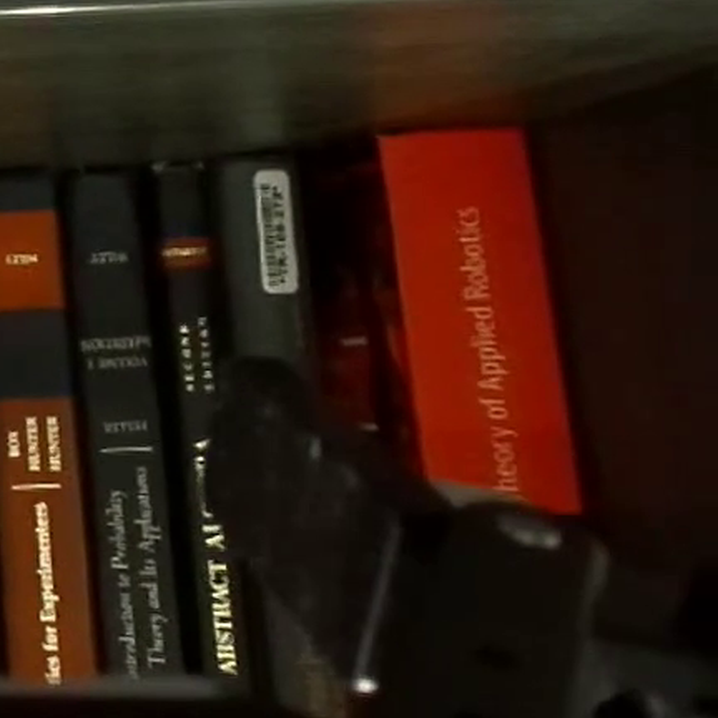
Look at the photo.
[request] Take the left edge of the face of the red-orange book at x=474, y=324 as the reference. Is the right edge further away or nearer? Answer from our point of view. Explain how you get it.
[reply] Normal (right, down, forward): x=0.47, y=-0.05, z=-0.88
Result: Further away
